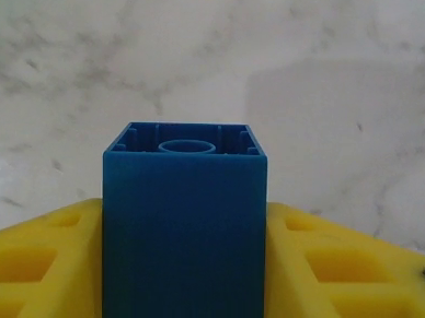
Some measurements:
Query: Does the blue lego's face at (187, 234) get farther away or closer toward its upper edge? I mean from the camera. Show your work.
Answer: Normal (right, down, forward): [0.00, 0.22, -0.98]
Result: closer
